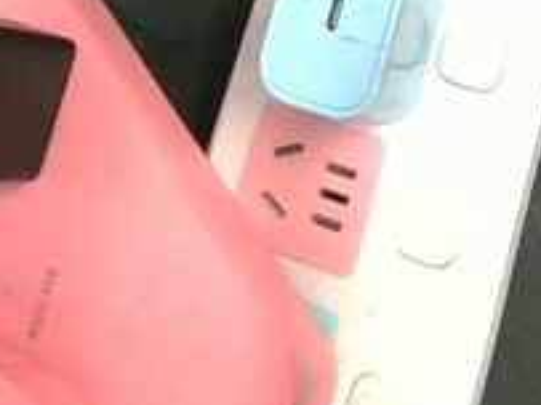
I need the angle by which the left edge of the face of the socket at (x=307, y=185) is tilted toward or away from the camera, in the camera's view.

away by 15 degrees

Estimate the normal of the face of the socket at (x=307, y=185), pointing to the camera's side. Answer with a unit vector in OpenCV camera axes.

(-0.29, 0.01, -0.96)

